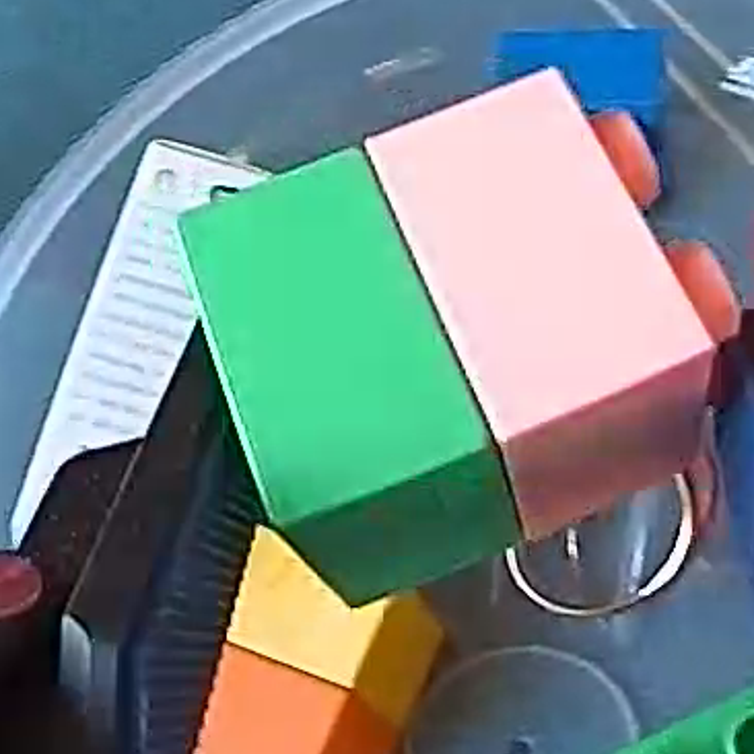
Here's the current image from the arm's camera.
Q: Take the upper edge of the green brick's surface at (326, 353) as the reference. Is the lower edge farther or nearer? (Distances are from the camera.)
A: Nearer.
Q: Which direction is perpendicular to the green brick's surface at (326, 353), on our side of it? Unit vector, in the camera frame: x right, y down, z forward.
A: [-0.18, -0.39, -0.90]
